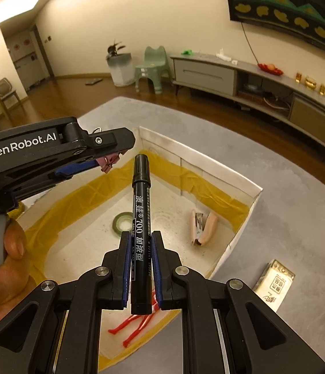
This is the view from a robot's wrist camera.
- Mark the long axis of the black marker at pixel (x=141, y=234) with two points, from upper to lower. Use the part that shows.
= (x=141, y=154) and (x=141, y=314)
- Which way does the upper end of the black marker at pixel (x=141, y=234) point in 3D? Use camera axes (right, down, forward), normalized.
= (-0.07, -0.80, 0.59)
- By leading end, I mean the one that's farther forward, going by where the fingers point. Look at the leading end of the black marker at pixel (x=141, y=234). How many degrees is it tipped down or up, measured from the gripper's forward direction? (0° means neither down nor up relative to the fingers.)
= Up by 40 degrees
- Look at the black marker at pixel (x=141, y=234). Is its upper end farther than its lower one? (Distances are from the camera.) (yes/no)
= Yes
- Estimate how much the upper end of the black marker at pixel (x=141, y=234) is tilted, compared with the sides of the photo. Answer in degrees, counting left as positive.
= 0
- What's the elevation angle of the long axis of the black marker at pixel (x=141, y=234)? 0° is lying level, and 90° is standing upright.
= 3 degrees
